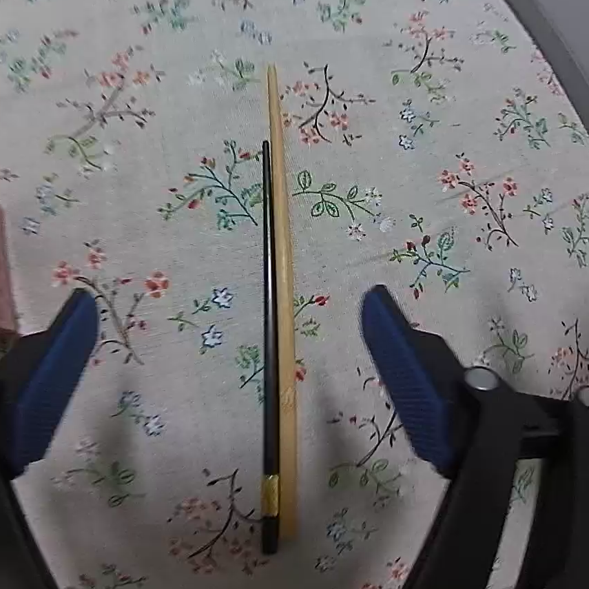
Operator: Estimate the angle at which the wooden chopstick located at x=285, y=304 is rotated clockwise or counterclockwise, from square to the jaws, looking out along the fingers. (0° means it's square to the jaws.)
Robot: 1 degree counterclockwise
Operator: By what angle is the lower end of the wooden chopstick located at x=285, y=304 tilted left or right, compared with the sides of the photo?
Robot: 2 degrees right
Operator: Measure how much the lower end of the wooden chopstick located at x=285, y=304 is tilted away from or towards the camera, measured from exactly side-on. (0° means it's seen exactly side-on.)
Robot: 12 degrees towards the camera
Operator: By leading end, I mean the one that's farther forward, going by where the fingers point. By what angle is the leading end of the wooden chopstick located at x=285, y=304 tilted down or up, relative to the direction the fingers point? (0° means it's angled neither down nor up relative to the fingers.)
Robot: 50 degrees up
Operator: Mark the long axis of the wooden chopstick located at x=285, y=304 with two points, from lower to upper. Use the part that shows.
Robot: x=288, y=539 and x=270, y=65
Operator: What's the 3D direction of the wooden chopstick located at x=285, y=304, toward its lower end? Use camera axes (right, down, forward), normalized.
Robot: x=0.05, y=0.98, z=-0.17
